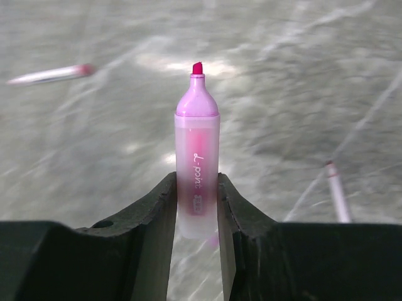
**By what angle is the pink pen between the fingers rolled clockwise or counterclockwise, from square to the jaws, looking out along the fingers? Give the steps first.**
Ends: upper (198, 62); lower (196, 238)
Axis, lower to upper (right, down, forward): (0.02, -0.94, -0.34)
Fingers: (0.02, -0.77, 0.64)
Result: 2 degrees clockwise.

